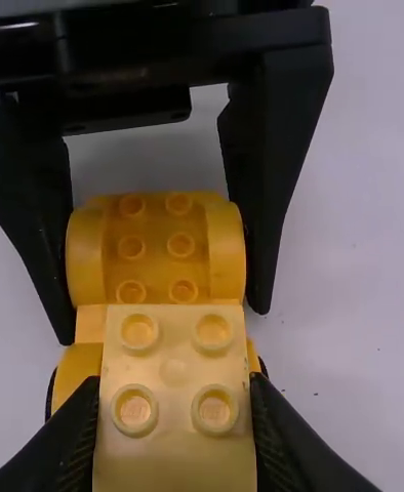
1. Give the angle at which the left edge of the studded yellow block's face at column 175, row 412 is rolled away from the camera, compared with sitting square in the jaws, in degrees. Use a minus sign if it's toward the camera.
1
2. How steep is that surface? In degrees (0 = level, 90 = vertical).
2°
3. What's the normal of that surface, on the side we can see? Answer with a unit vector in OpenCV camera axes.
x=0.04, y=-0.47, z=-0.88
